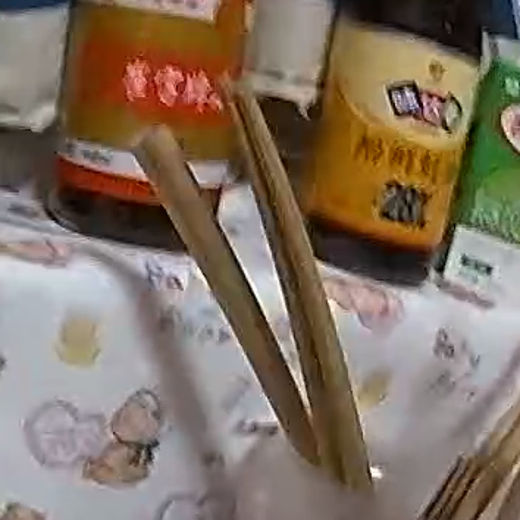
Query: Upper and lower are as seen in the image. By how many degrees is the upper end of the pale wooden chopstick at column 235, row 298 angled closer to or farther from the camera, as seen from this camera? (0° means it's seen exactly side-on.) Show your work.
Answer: Ends: upper column 143, row 131; lower column 316, row 470
Axis, lower to upper (right, down, forward): [-0.39, -0.83, -0.39]
Result: 26° closer
